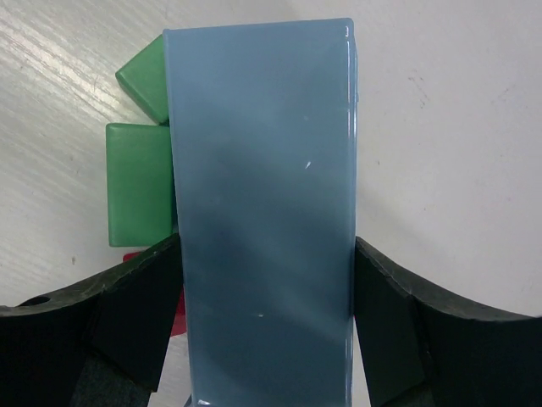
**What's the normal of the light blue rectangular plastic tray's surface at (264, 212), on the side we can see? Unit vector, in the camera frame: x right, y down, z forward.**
x=-0.12, y=0.17, z=-0.98

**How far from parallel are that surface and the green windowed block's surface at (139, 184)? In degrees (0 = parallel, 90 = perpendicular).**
27 degrees

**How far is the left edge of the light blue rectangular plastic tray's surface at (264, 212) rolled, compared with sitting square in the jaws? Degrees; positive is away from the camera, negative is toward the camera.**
5

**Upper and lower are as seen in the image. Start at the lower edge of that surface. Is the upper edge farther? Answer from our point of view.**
No

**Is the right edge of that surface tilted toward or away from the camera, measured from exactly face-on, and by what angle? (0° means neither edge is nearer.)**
Toward by 8 degrees

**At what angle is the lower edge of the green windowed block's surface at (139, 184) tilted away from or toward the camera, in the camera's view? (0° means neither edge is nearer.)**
Away by 7 degrees

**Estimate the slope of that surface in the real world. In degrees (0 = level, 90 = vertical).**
1 degree

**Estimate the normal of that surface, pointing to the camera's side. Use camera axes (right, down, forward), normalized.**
x=0.34, y=0.17, z=-0.92

